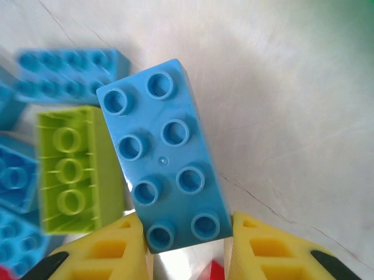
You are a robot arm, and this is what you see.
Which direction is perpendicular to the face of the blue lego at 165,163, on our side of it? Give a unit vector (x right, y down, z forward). [-0.13, 0.08, -0.99]
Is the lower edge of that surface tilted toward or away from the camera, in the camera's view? Away
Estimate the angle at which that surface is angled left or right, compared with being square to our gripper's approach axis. Left by 8 degrees
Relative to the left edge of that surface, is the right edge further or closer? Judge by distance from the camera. Closer
